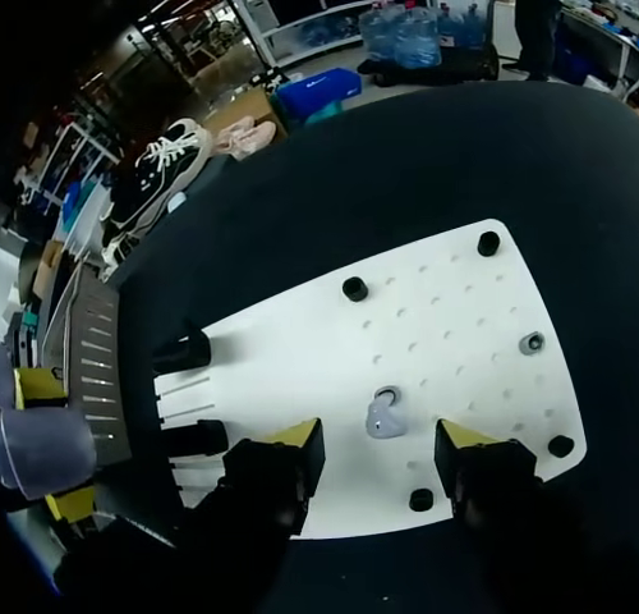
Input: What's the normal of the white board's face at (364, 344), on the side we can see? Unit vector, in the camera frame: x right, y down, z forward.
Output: [-0.38, -0.27, -0.88]
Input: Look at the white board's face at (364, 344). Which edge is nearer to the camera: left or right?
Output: right
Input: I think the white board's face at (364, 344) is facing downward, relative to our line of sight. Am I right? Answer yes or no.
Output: no
